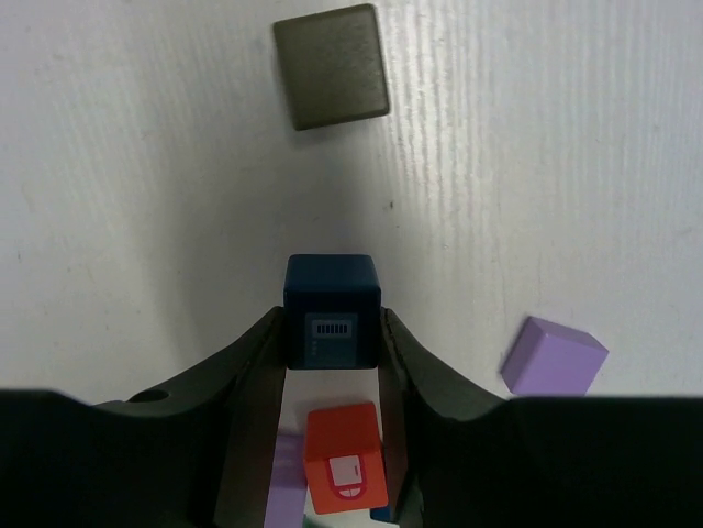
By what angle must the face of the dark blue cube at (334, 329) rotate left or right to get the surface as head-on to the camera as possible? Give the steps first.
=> Normal (right, down, forward): (0.07, 0.29, -0.95)
Result: turn it 2° left
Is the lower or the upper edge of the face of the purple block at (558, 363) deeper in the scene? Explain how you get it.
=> Normal (right, down, forward): (0.00, 0.29, -0.96)
Result: lower
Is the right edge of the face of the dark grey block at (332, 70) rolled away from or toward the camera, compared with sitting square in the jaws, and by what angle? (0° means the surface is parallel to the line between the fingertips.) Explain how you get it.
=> Normal (right, down, forward): (0.01, 0.31, -0.95)
Line between the fingertips: (1.00, 0.01, 0.00)
Result: 1° away
